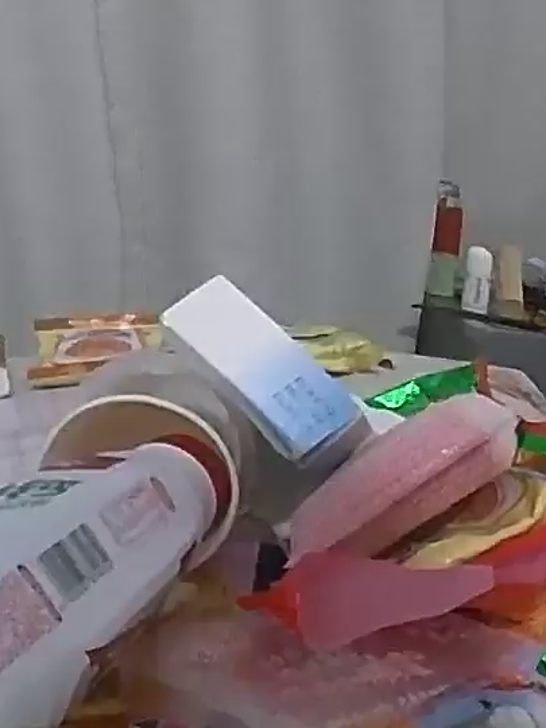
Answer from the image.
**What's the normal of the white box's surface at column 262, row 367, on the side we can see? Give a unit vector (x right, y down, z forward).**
[0.10, -0.43, -0.89]

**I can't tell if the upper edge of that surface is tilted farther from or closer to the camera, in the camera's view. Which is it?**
Farther

